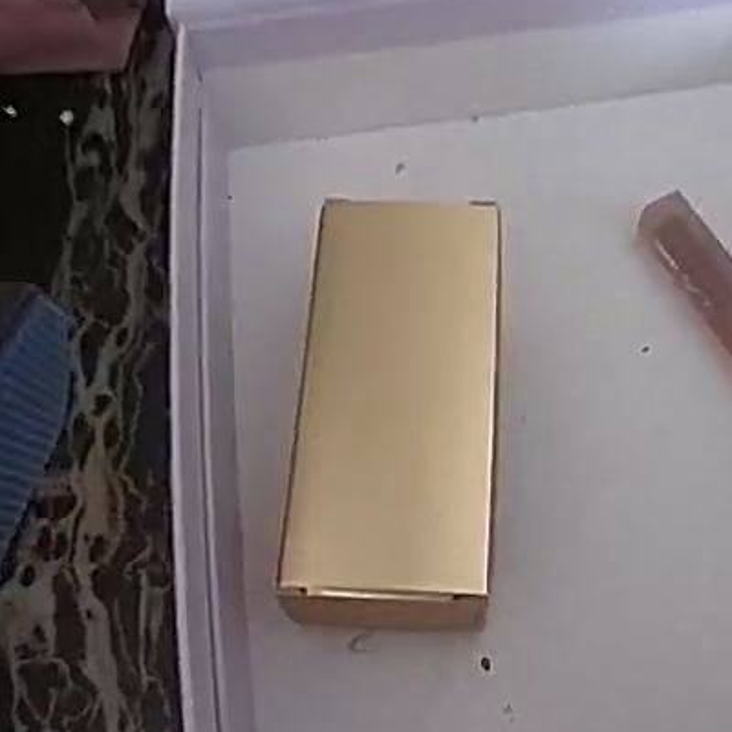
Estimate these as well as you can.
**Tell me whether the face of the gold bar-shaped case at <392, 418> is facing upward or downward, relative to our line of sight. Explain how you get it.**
Normal (right, down, forward): x=-0.06, y=-0.42, z=-0.90
Result: Up.

